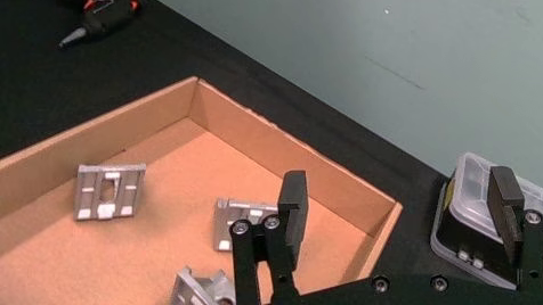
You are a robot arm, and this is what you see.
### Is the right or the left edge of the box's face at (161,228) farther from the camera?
right

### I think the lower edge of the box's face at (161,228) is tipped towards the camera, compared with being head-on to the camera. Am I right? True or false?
true

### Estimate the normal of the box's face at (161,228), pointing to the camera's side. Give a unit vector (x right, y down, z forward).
(0.29, -0.72, -0.63)

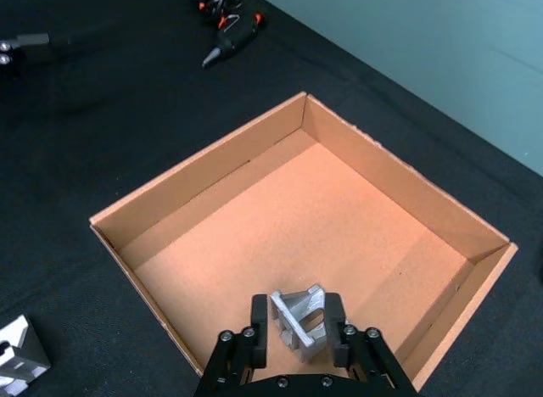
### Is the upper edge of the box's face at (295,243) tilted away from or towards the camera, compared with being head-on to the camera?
away

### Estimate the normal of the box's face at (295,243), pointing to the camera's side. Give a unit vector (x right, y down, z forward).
(0.07, -0.55, -0.83)

